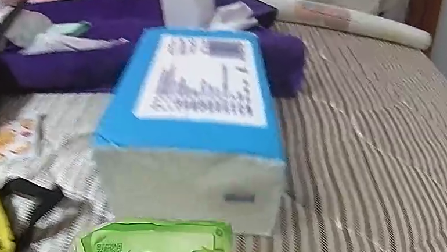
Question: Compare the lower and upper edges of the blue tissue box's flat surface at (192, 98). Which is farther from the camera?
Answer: upper

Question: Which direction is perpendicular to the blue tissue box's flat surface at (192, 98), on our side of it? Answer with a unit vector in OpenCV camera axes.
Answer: (0.07, -0.81, -0.58)

